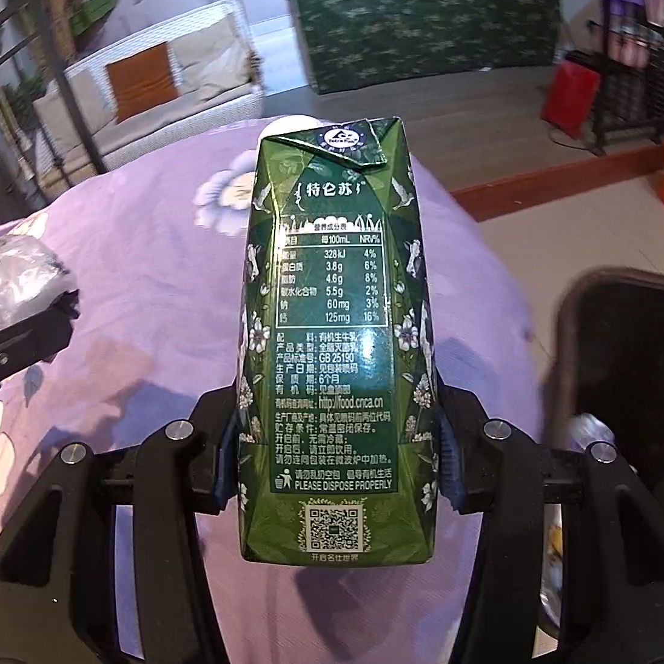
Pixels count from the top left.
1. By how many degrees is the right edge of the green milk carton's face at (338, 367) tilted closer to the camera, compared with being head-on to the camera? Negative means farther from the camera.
1
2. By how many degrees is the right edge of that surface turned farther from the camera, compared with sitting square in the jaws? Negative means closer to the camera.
-1
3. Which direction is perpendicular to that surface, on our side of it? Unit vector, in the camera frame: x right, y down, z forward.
x=-0.04, y=-0.19, z=-0.98
